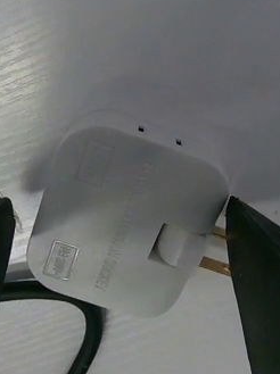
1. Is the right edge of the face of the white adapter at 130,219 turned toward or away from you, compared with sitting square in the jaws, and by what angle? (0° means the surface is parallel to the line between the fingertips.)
0 deg
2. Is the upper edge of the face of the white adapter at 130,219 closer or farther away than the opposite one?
Closer
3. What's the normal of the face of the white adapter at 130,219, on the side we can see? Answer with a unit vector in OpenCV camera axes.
[0.00, 0.38, -0.93]
